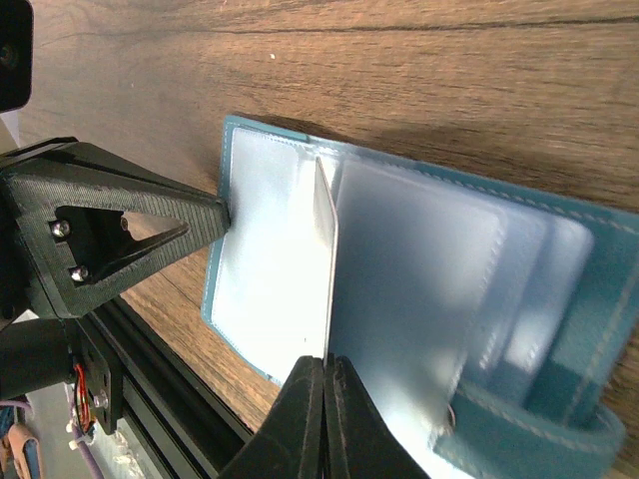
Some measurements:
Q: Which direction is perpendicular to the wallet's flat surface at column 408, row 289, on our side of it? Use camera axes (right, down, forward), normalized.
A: x=-0.70, y=0.06, z=-0.71
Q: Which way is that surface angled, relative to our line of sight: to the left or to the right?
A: To the left.
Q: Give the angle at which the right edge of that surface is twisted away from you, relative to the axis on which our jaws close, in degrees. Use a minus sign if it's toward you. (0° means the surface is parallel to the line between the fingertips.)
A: -44
